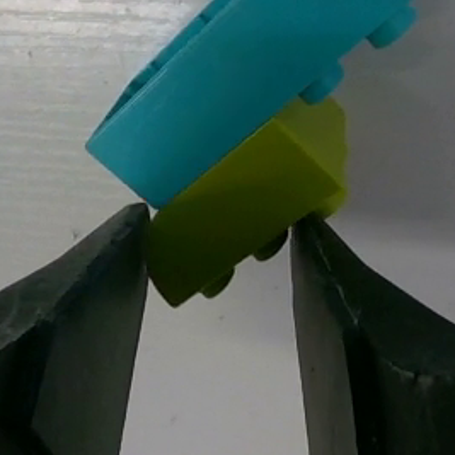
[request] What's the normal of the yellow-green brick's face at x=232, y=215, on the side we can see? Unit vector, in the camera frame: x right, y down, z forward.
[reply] [-0.09, 0.60, -0.80]
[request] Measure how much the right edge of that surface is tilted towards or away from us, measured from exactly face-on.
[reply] Towards by 6°.
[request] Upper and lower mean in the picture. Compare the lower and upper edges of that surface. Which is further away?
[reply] Lower.
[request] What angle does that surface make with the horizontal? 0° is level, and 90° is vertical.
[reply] 5°.
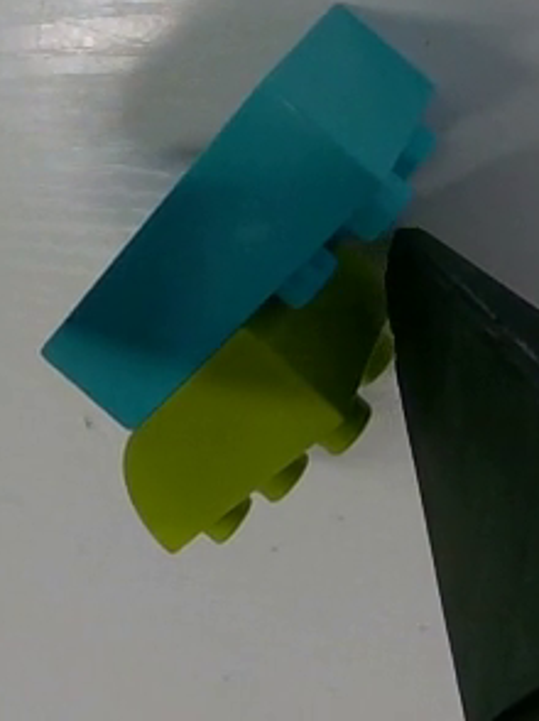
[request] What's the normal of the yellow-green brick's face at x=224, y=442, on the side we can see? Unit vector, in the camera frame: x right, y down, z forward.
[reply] [-0.24, 0.60, -0.76]
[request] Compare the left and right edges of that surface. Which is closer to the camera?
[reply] Right.
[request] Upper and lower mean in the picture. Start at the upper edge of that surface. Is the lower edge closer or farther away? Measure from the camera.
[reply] Farther away.
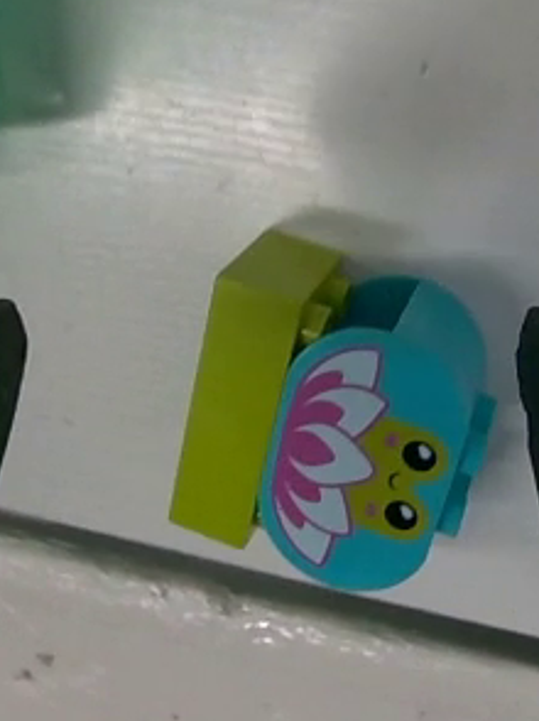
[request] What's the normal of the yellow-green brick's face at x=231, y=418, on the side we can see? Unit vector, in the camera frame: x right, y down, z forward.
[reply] [-0.33, 0.39, -0.86]
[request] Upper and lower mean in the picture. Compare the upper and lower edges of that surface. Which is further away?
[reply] Lower.
